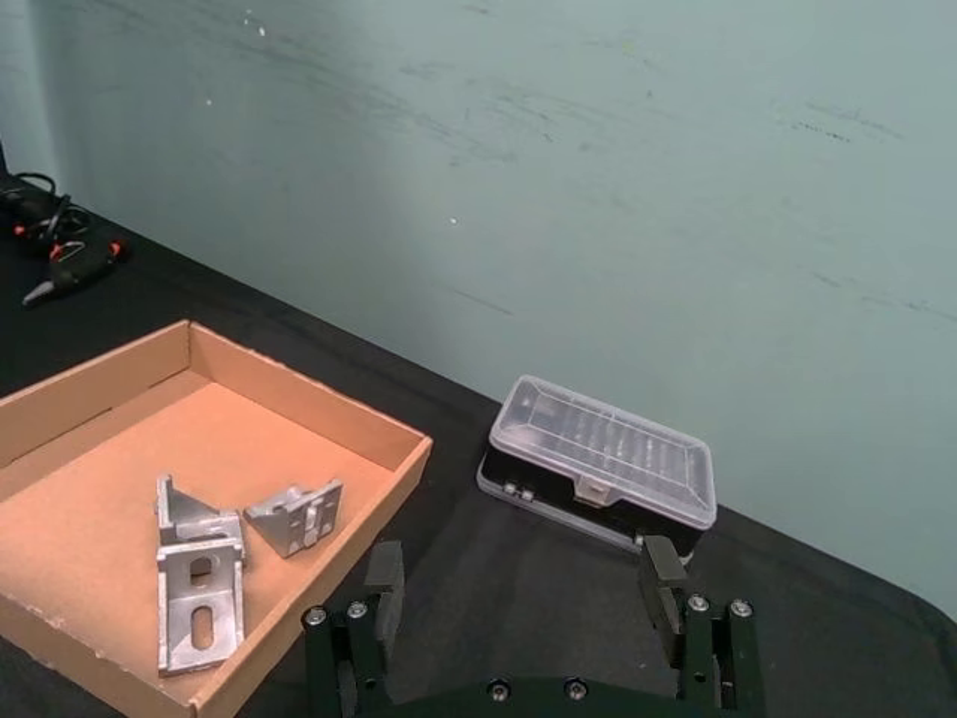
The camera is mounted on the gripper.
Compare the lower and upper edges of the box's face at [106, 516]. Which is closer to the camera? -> lower
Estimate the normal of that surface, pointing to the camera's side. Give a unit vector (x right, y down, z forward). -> (0.27, -0.83, -0.49)
